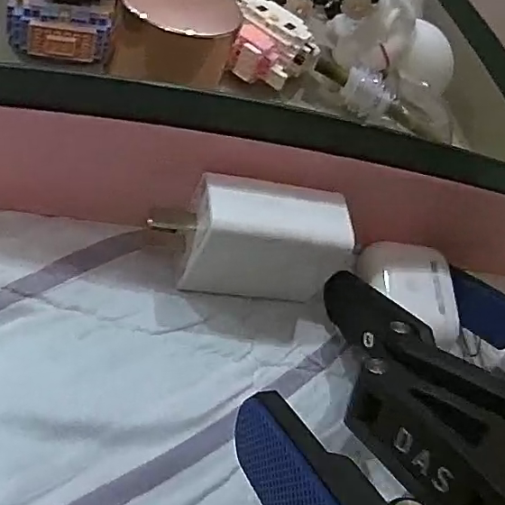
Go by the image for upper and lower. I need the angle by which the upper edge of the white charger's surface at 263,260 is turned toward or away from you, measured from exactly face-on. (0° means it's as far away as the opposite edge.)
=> 55° toward
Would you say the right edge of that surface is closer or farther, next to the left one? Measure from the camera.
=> Farther
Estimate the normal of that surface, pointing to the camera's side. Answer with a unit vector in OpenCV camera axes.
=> x=0.13, y=0.80, z=-0.59
